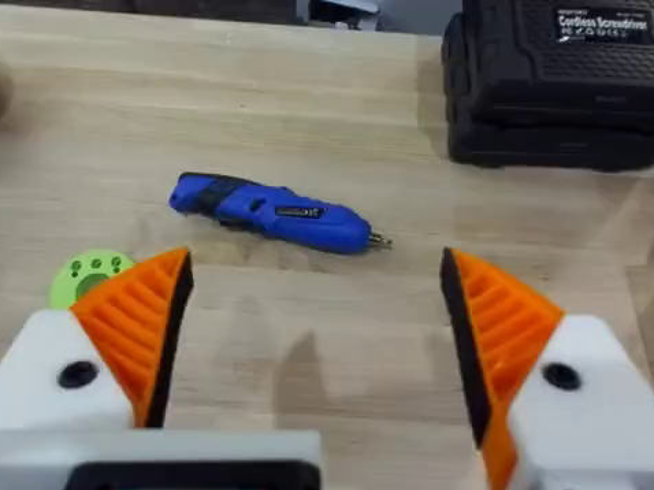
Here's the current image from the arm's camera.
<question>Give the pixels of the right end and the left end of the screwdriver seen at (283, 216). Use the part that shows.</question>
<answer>(390, 245) and (173, 185)</answer>
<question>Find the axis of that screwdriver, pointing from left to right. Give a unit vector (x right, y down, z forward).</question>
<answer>[0.96, 0.27, -0.09]</answer>
